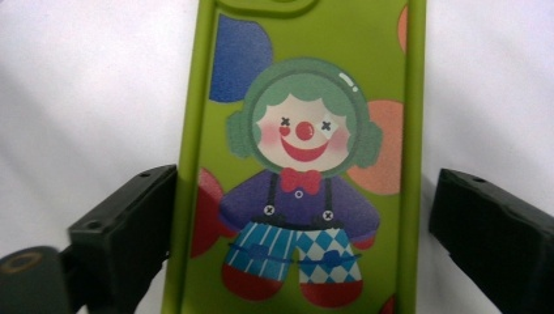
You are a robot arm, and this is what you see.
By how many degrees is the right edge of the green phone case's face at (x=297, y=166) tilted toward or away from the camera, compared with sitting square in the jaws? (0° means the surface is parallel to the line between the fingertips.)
2° toward.
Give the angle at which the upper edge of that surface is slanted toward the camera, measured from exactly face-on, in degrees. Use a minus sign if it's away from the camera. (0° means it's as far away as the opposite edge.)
-5
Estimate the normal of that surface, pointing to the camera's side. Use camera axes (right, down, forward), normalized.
[-0.02, -0.12, -0.99]
